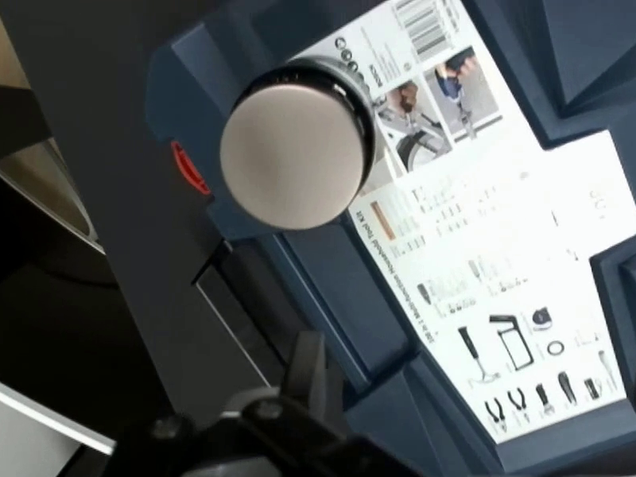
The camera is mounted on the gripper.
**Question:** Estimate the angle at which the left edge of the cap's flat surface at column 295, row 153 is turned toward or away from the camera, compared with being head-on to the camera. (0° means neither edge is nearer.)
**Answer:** 7 deg away

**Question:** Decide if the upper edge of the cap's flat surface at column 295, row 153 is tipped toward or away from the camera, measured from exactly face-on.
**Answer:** Toward

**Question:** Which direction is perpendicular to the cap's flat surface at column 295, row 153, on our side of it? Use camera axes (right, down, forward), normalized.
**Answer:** (-0.08, 0.35, -0.93)

